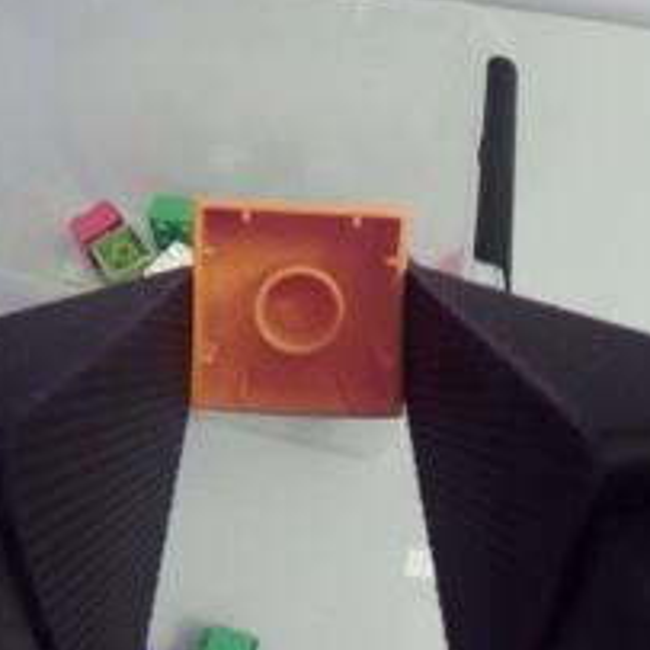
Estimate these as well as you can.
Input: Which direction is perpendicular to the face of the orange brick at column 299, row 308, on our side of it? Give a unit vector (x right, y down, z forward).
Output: (0.03, 0.15, -0.99)
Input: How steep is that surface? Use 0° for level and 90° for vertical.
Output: 37 degrees.
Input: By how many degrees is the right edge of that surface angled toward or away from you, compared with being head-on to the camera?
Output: 0 degrees.
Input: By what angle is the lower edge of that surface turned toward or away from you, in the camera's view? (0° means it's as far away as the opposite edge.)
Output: 8 degrees away.
